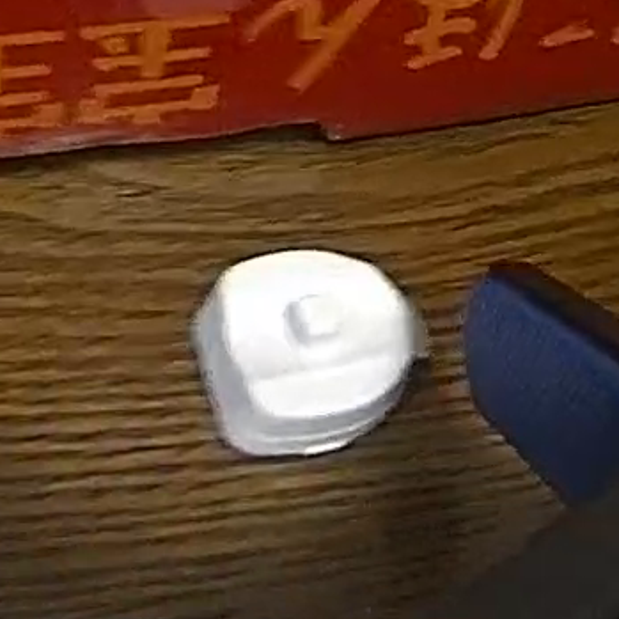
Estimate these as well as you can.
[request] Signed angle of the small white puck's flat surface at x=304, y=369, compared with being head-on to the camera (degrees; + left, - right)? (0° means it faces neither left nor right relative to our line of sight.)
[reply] -7
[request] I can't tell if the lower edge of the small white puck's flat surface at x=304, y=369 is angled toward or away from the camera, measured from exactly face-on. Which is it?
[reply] toward
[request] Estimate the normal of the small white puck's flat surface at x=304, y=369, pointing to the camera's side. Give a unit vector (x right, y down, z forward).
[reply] x=0.10, y=-0.55, z=-0.83
